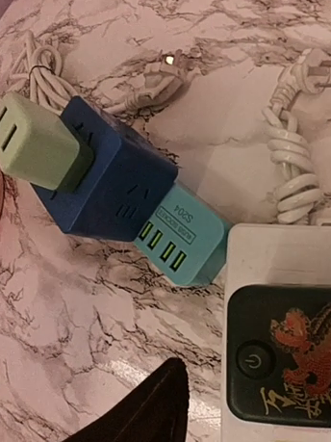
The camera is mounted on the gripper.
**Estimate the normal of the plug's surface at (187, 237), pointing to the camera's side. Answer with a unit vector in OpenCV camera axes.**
x=-0.50, y=-0.17, z=-0.85

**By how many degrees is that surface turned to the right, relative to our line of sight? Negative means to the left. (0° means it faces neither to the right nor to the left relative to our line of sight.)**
-26

